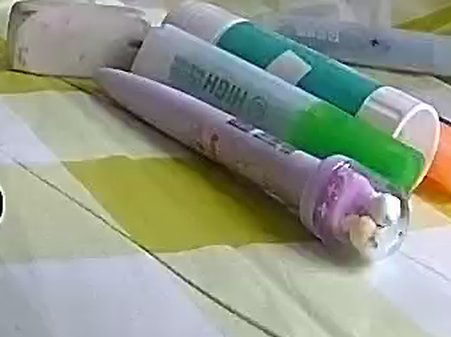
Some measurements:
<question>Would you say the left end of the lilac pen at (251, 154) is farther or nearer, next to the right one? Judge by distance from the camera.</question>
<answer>Farther</answer>
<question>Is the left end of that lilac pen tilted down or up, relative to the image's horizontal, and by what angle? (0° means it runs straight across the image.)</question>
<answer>29 deg up</answer>
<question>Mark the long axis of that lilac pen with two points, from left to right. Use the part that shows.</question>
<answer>(97, 71) and (401, 241)</answer>
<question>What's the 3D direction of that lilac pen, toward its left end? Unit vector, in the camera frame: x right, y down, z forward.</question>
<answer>x=-0.65, y=-0.36, z=0.66</answer>
